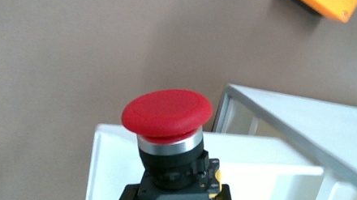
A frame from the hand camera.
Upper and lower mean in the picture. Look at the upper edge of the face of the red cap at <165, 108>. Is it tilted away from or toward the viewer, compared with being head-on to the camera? away
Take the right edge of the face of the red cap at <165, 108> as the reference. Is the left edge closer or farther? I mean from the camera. farther
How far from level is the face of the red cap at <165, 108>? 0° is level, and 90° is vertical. 85°
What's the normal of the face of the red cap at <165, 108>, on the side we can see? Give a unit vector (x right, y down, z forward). [-0.09, -0.88, -0.47]
